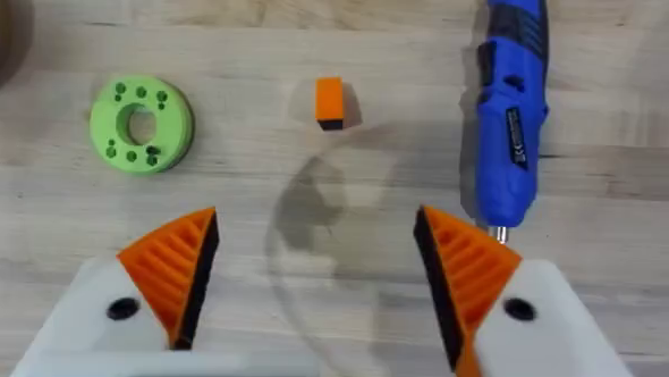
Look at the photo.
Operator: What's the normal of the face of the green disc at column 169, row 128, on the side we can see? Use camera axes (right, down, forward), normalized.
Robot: (-0.02, 0.05, -1.00)
